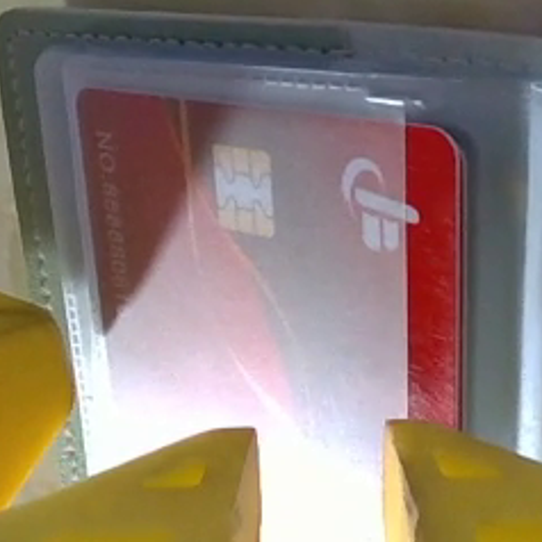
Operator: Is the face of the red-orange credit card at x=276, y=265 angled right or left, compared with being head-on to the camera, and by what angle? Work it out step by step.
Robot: Normal (right, down, forward): [-0.60, 0.30, -0.74]
Result: Left by 39 degrees
